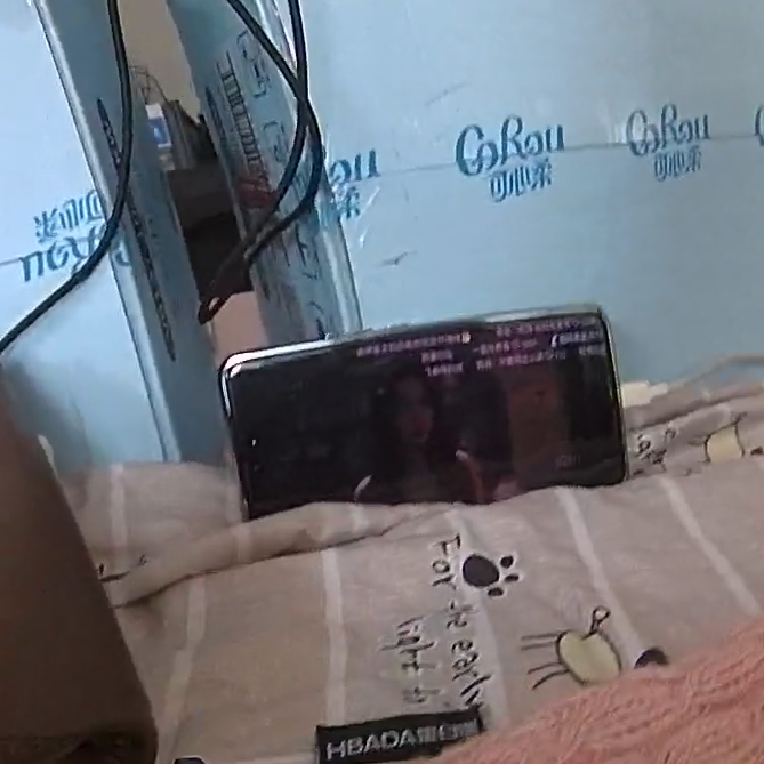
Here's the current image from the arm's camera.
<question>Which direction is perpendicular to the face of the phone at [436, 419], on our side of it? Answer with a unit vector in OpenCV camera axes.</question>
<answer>[0.17, -0.08, -0.98]</answer>
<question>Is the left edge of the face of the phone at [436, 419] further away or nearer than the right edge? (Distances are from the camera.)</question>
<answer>nearer</answer>
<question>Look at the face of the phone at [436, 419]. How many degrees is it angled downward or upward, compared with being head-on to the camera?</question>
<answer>2° upward</answer>
